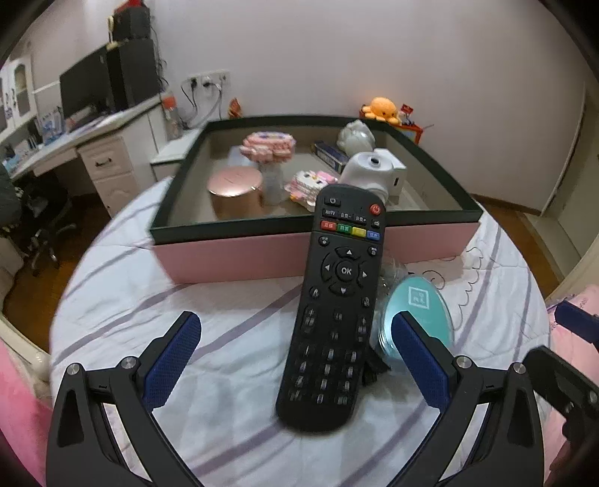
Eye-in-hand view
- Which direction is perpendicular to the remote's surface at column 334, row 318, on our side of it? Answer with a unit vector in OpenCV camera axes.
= x=0.06, y=-0.27, z=-0.96
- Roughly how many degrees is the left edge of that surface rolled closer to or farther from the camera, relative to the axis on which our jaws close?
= 1 deg closer to the camera
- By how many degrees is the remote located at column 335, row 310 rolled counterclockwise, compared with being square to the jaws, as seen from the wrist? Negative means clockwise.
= -11
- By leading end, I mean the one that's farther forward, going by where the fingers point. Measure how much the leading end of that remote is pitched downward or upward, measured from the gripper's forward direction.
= 60 deg upward
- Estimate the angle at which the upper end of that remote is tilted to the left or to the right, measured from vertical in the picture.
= 9 deg to the right
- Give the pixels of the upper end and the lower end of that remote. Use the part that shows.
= column 350, row 185 and column 310, row 432
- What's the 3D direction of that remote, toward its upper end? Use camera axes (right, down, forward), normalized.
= x=0.17, y=-0.95, z=0.27
